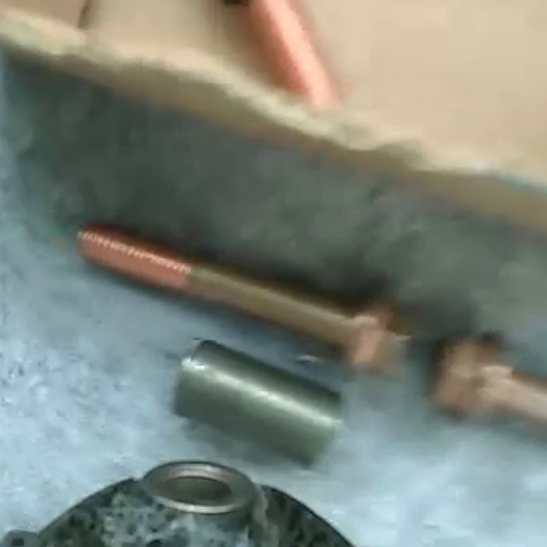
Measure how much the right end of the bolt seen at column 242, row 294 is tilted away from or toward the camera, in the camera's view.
15 degrees toward.
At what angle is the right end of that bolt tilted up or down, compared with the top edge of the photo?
19 degrees down.
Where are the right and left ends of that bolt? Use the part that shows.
column 406, row 349 and column 77, row 239
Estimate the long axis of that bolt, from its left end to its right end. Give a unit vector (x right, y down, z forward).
x=0.93, y=0.30, z=-0.22
